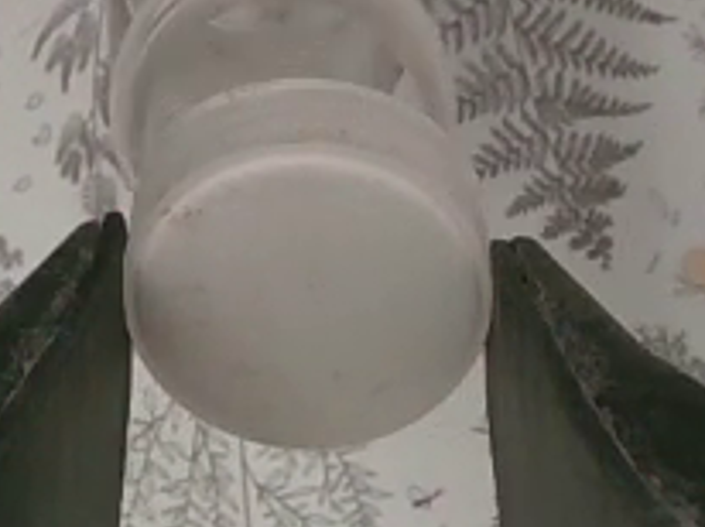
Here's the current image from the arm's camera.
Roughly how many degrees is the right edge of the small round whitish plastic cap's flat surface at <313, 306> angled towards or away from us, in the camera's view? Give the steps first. Normal (right, down, forward): (0.04, 0.50, -0.86)
Result: 1° away from us
